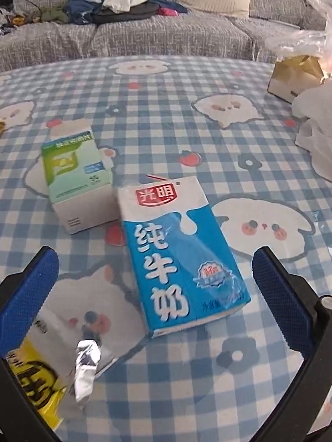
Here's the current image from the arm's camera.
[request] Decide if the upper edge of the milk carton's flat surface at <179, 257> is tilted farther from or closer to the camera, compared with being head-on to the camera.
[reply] Farther.
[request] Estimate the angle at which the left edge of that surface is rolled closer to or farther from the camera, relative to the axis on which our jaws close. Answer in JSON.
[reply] {"direction": "closer", "degrees": 1}
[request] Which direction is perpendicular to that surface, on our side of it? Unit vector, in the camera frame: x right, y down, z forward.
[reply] [0.05, -0.54, -0.84]
